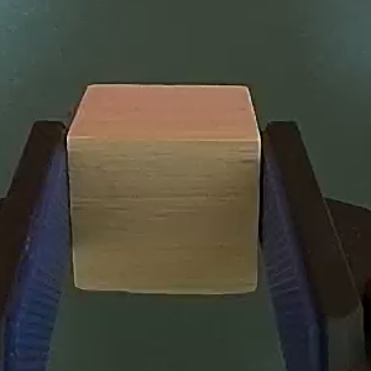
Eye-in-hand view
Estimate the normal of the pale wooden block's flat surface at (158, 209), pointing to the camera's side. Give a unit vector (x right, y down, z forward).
x=0.00, y=0.52, z=-0.86
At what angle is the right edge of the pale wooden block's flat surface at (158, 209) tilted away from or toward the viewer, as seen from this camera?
toward the viewer by 2°
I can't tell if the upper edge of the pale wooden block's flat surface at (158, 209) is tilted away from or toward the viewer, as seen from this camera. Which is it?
toward the viewer
